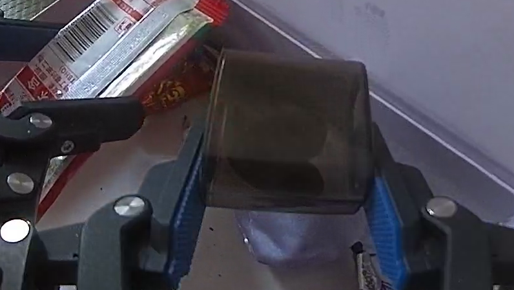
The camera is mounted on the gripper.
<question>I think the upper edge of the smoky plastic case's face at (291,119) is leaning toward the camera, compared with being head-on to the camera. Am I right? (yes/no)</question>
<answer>no</answer>
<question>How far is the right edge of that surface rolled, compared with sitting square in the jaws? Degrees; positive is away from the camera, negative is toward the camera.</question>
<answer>2</answer>
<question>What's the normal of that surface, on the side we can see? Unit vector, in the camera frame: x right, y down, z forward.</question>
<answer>x=-0.02, y=-0.35, z=-0.94</answer>
